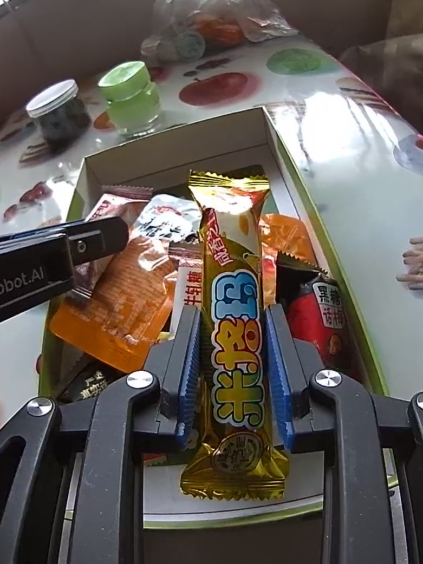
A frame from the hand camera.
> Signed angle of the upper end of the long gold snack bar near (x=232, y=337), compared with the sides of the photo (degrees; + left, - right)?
1
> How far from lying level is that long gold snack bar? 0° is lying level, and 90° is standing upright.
8 deg
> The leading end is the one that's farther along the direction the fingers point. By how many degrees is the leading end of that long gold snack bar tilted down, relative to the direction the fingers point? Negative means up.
-43
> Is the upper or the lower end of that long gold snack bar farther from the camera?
Upper
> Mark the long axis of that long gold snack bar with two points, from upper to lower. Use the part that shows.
(x=229, y=171) and (x=236, y=500)
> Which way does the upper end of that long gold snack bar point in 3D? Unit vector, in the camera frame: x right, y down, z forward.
(0.01, -0.92, 0.40)
